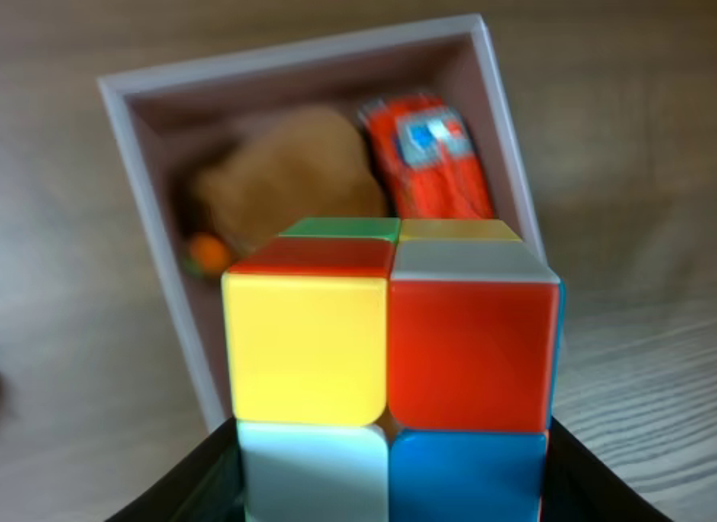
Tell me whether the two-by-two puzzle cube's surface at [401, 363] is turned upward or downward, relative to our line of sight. Downward
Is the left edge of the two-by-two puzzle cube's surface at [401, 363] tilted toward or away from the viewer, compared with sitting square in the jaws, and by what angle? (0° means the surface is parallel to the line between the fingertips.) Away from the viewer by 2 degrees
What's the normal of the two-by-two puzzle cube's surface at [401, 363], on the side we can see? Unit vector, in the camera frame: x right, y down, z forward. x=-0.11, y=0.22, z=-0.97
